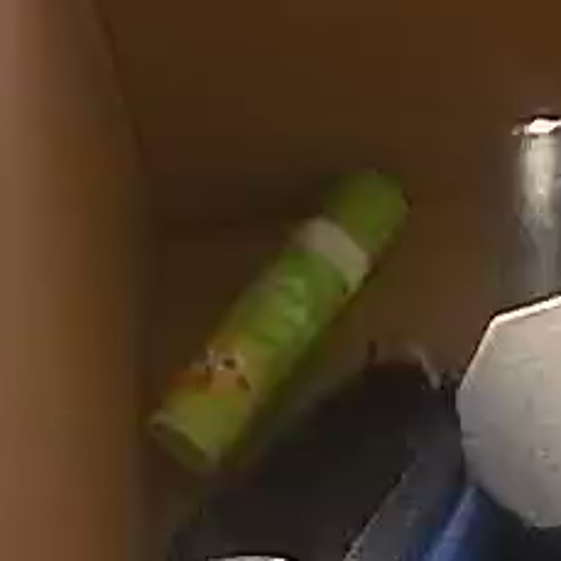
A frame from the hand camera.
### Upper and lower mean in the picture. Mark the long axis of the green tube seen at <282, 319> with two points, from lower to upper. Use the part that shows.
<173, 457> and <392, 181>

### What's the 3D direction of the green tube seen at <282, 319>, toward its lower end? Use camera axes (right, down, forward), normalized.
x=-0.57, y=0.69, z=-0.44

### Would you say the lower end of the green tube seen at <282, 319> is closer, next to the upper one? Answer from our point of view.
yes

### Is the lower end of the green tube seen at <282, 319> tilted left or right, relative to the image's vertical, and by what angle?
left by 38 deg

